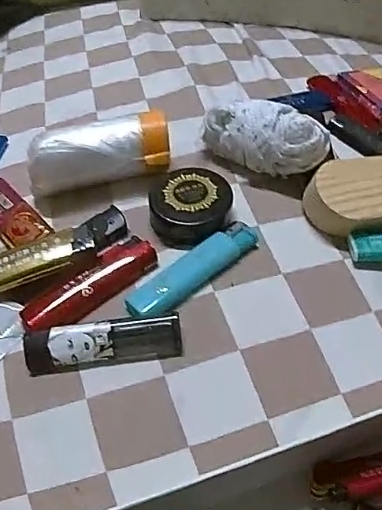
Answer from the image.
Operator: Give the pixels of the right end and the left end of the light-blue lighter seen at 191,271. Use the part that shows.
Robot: 253,227 and 132,317
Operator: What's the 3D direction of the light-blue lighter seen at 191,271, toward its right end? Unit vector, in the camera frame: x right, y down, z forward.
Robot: x=0.74, y=-0.53, z=0.41
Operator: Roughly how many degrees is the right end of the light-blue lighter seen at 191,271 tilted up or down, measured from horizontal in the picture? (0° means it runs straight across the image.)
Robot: Up by 37 degrees
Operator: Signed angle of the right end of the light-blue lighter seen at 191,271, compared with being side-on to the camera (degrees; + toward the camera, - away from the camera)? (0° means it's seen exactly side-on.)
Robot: -24
